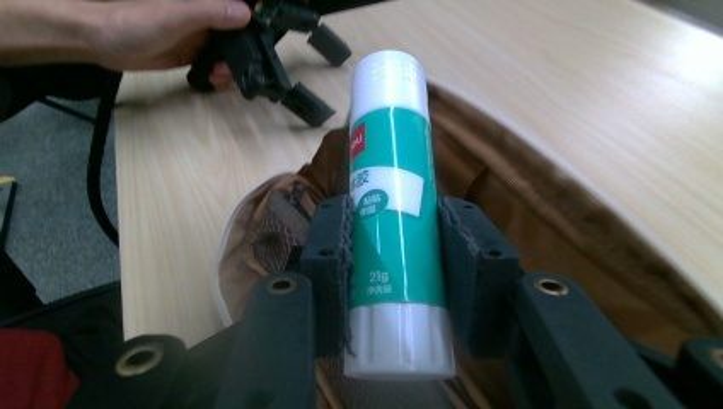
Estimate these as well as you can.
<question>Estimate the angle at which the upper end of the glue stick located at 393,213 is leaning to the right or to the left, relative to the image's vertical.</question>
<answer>Left by 4°.</answer>
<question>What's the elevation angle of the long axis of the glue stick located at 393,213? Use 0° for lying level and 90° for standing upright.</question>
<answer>10°.</answer>
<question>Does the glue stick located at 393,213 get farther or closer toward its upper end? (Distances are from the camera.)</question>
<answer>Farther.</answer>
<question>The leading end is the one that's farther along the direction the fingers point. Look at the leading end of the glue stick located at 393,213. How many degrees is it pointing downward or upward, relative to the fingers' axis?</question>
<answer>Up by 44°.</answer>
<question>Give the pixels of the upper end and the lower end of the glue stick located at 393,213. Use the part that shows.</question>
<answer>382,51 and 403,378</answer>
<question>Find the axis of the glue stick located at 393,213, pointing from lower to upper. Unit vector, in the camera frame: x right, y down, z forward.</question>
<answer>[-0.02, -0.87, 0.49]</answer>
